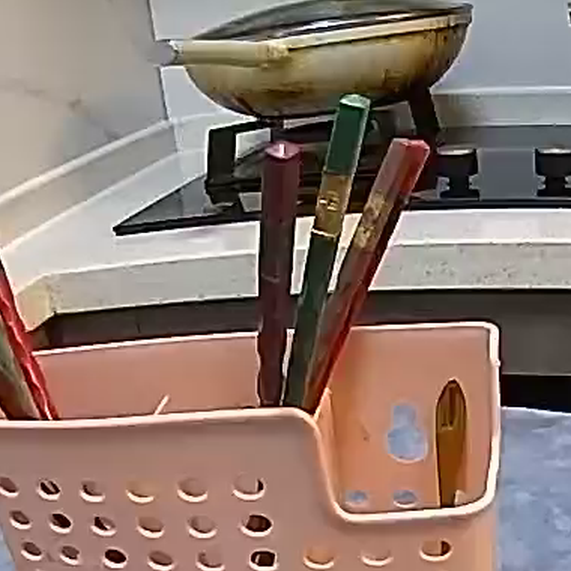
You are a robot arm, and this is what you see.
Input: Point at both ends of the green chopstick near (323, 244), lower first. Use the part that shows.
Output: (294, 395) and (355, 94)
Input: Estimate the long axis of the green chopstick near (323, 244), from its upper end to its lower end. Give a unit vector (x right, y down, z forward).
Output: x=-0.13, y=0.81, z=0.57
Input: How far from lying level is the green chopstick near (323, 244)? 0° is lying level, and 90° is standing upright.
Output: 67 deg
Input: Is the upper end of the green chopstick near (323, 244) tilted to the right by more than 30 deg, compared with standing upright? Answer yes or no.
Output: no
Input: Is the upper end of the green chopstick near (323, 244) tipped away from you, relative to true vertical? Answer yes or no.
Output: no
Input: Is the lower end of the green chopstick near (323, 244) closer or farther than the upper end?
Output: farther
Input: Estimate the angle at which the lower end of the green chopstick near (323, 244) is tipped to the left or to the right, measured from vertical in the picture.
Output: left by 11 deg
